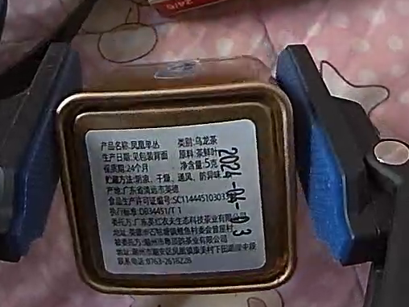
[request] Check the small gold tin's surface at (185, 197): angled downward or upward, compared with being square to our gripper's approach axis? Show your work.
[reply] Normal (right, down, forward): [-0.01, 0.31, -0.95]
Fingers: [-0.06, -0.66, 0.75]
Result: up
